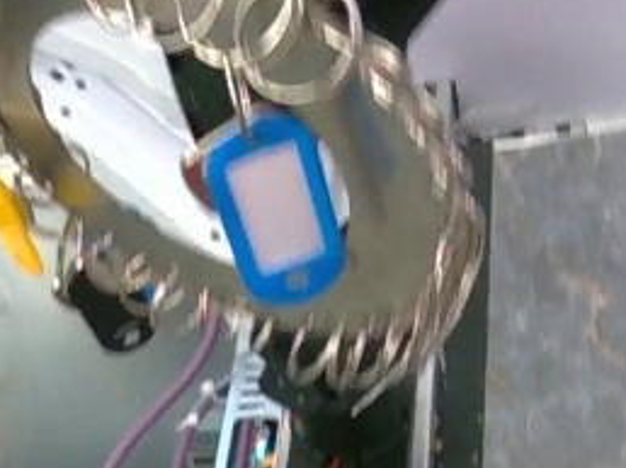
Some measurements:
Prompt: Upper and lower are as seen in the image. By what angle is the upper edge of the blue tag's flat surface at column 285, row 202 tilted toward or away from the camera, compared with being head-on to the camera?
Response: 46° toward the camera.

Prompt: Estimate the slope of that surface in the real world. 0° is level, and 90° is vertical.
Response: 87°.

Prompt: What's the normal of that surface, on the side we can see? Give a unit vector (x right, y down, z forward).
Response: (0.00, 0.74, -0.67)

